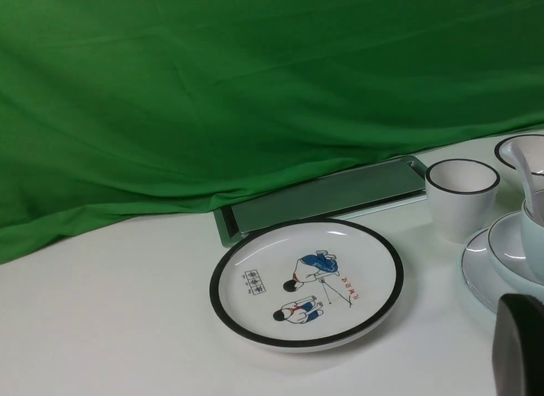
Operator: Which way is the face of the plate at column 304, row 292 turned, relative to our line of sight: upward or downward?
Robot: up
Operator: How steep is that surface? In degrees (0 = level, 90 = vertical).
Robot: 1 deg
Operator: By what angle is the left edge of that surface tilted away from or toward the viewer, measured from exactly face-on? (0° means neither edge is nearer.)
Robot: 8 deg away
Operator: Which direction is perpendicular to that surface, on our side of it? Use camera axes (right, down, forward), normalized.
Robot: x=-0.12, y=-0.84, z=-0.53
